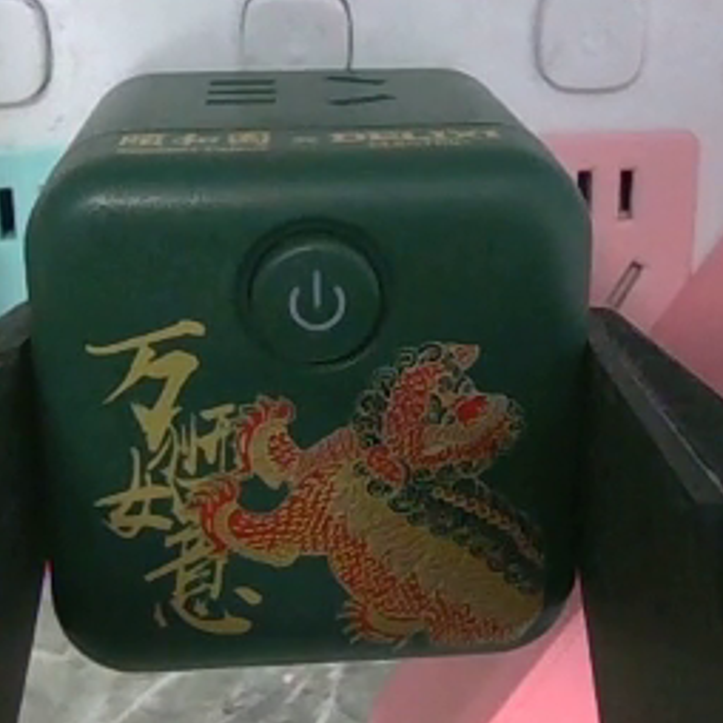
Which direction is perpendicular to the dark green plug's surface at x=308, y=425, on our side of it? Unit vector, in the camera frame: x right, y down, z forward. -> [0.08, 0.37, -0.93]
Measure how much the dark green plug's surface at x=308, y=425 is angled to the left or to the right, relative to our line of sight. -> to the right by 3°
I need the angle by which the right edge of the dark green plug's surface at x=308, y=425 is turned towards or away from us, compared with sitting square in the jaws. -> away from us by 6°
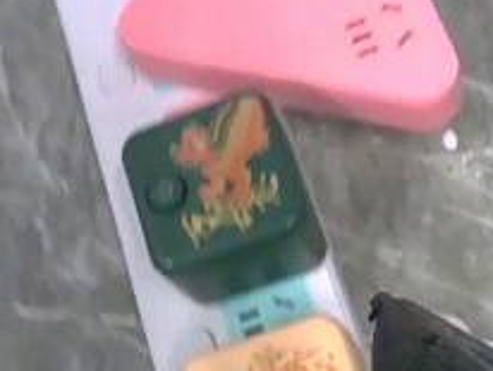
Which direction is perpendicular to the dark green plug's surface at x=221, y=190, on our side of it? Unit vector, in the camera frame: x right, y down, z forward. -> [-0.22, -0.30, -0.93]
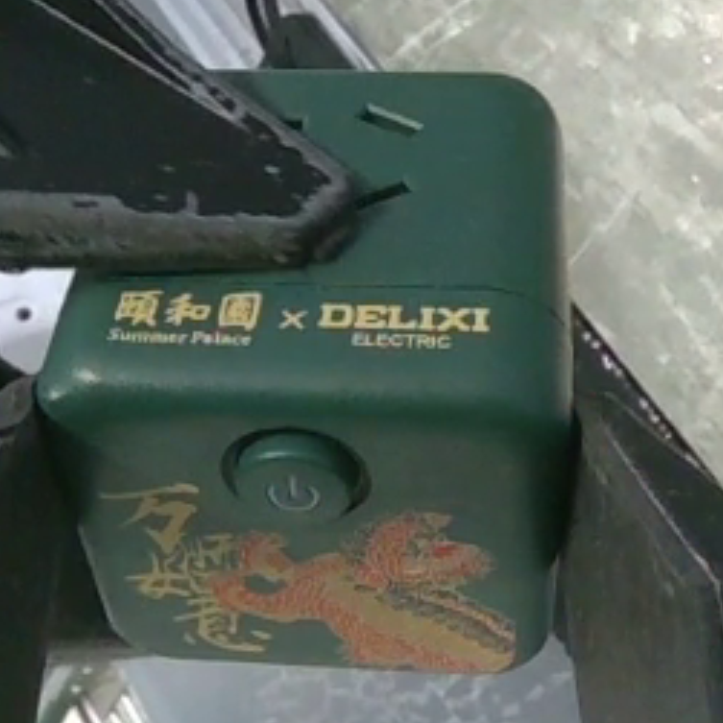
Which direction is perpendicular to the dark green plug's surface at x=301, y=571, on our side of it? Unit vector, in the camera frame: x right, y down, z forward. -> [-0.08, 0.71, -0.70]
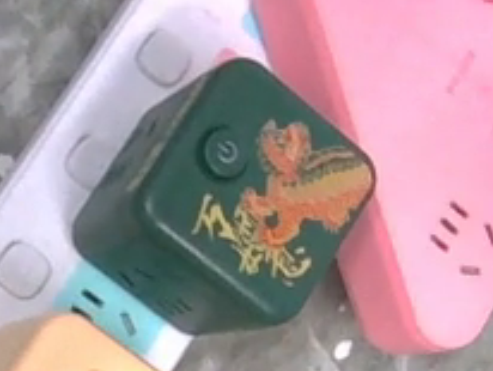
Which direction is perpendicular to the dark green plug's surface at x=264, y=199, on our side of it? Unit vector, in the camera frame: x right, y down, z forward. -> [0.46, -0.21, -0.86]
